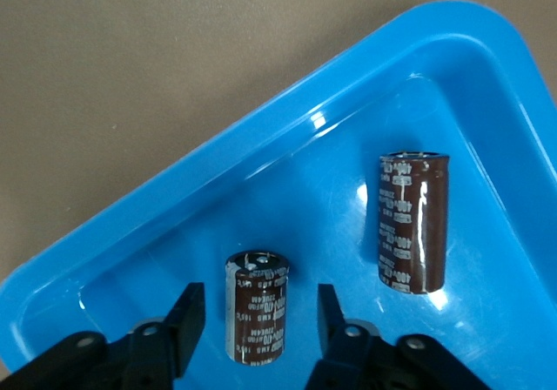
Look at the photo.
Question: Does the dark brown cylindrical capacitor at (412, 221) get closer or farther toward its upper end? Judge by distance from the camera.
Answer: closer

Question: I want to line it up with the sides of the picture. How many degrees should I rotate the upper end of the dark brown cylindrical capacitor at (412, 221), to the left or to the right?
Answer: turn it left by 2 deg

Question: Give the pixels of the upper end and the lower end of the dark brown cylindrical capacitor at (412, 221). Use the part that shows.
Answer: (414, 152) and (409, 292)

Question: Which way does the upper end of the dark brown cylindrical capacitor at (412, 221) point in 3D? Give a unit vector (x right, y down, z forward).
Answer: (-0.05, -0.97, -0.24)

